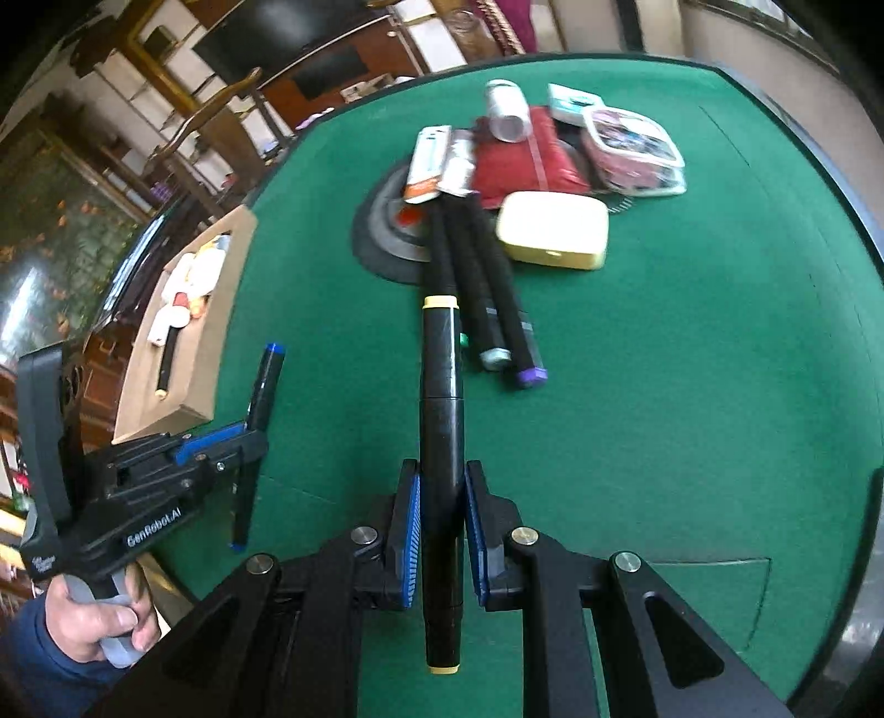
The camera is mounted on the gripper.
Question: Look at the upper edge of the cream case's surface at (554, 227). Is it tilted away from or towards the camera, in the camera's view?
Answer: Away

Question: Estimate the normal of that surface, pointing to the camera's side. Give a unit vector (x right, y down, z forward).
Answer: (-0.33, -0.32, -0.89)

